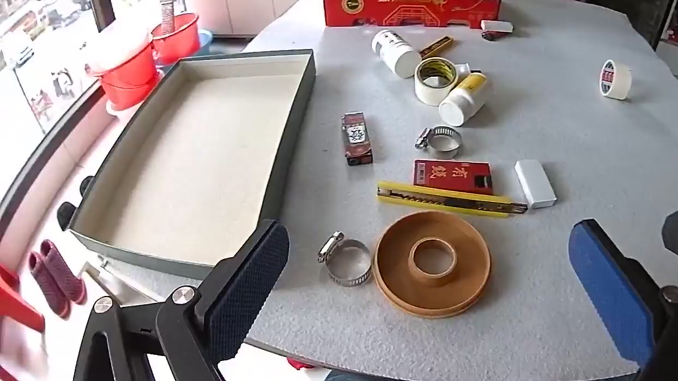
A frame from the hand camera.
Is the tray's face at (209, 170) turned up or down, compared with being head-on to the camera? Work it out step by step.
Normal (right, down, forward): [-0.03, -0.67, -0.74]
Result: Up

